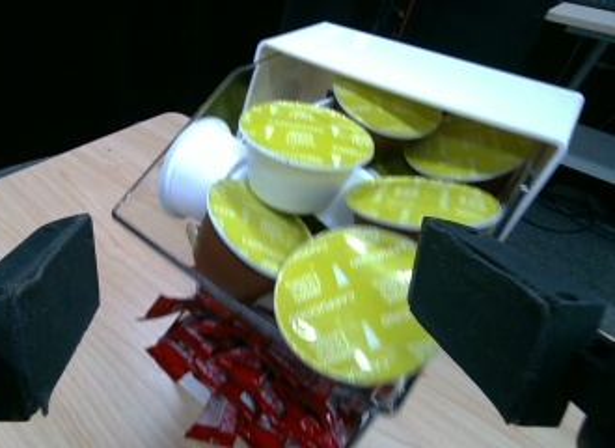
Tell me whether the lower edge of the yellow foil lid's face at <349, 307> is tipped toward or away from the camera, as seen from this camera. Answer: toward
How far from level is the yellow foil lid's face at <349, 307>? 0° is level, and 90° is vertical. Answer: 24°
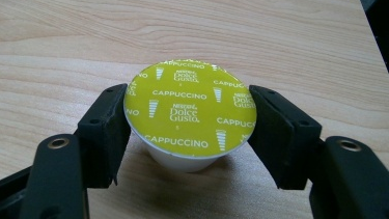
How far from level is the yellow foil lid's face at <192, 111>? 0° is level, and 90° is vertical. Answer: 10°
